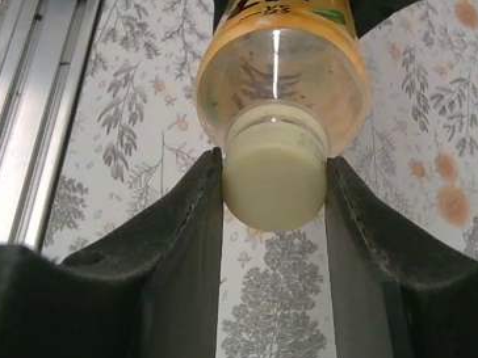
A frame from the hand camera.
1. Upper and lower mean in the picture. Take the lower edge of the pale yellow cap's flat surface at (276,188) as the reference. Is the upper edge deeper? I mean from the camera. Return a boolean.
False
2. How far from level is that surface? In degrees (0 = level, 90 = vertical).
49°
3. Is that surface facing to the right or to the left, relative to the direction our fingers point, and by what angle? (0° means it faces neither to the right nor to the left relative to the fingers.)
1° to the right
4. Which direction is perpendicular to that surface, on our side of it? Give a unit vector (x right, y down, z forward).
[-0.06, 0.49, -0.87]
